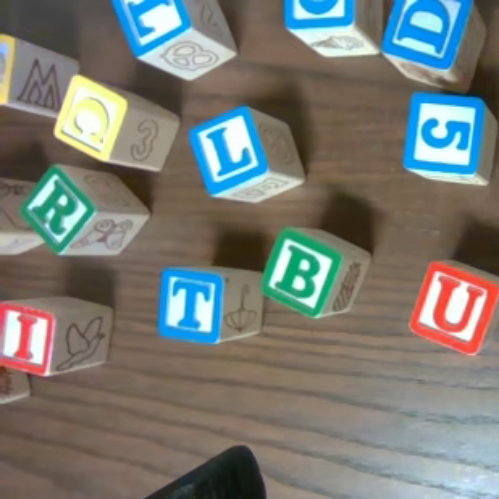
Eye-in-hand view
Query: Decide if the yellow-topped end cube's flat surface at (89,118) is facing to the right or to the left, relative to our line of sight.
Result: to the left
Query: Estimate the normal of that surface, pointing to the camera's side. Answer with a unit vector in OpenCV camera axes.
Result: x=-0.57, y=0.01, z=-0.82
